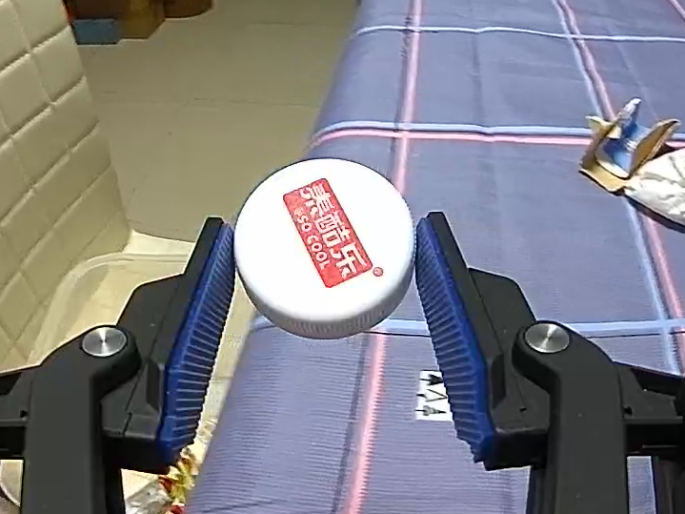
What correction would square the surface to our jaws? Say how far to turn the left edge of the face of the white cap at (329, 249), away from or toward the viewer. turn it toward the viewer by 6°
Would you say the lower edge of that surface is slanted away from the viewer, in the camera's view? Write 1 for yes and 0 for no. 0
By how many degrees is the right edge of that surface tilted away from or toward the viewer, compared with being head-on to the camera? toward by 5°
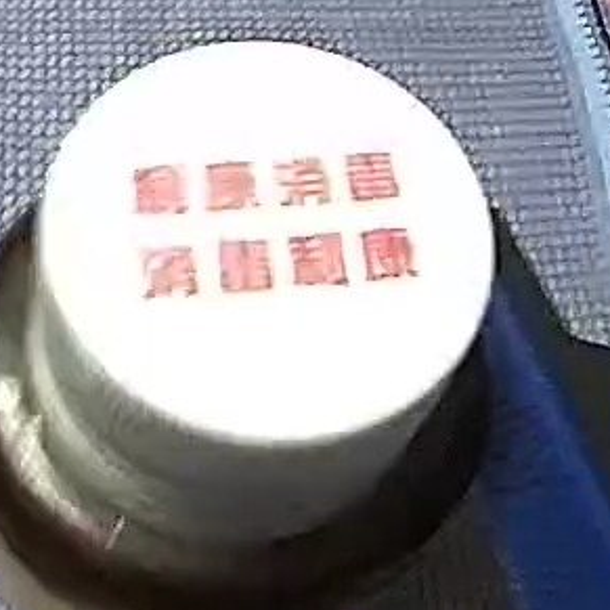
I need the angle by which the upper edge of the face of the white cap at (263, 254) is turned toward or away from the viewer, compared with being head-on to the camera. away by 24°
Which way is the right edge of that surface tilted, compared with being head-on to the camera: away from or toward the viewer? away
